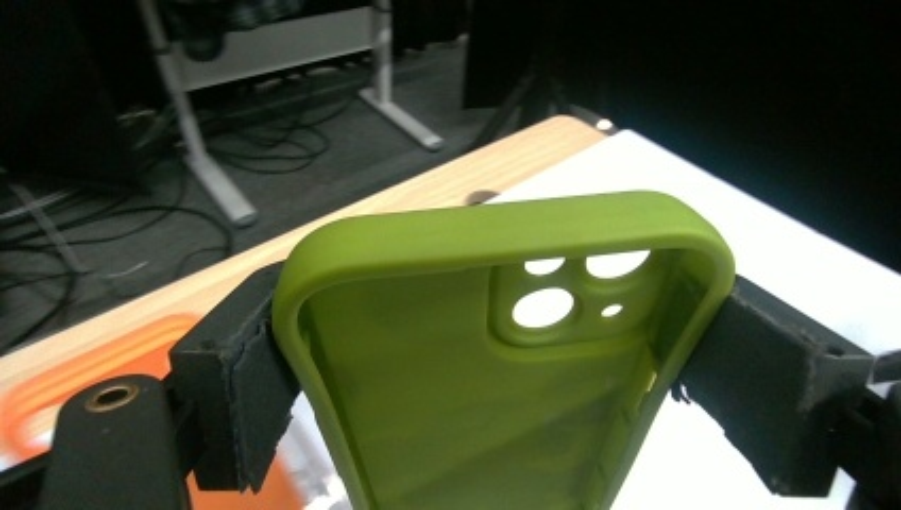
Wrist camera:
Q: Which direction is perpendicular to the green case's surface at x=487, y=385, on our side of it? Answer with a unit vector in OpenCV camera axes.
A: x=0.13, y=0.54, z=-0.83
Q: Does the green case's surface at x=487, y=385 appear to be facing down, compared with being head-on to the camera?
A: Yep.
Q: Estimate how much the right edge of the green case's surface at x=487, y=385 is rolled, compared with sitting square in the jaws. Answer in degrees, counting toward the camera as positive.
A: -8
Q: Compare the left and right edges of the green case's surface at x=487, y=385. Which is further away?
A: The right edge.
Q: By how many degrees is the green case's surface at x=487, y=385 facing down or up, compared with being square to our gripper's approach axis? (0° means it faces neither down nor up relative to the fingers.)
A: Down by 14°.
